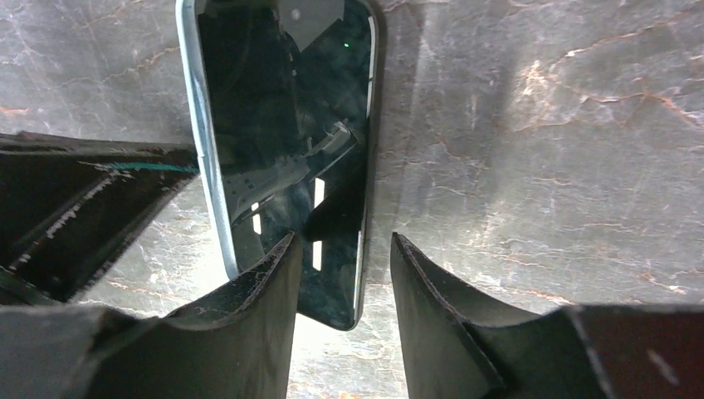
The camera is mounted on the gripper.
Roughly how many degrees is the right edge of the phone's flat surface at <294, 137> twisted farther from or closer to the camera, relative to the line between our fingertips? closer by 11°
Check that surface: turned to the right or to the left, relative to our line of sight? left
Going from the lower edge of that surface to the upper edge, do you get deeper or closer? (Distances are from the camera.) closer
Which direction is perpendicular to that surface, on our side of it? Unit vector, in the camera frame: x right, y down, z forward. (-0.18, 0.43, -0.88)
